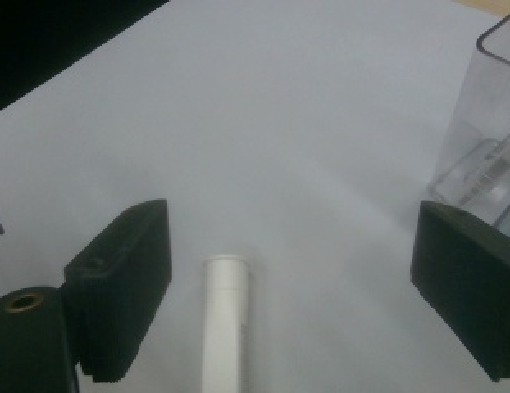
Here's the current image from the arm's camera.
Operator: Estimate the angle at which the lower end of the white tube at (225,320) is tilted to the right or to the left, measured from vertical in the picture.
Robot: to the left by 1°
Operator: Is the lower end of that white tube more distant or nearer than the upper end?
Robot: nearer
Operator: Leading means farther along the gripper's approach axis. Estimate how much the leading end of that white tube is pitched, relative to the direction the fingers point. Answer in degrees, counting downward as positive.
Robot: -43
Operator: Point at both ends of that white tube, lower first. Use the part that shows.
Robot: (225,392) and (226,256)
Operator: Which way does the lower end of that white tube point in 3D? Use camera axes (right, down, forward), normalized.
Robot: [0.03, 0.87, -0.49]
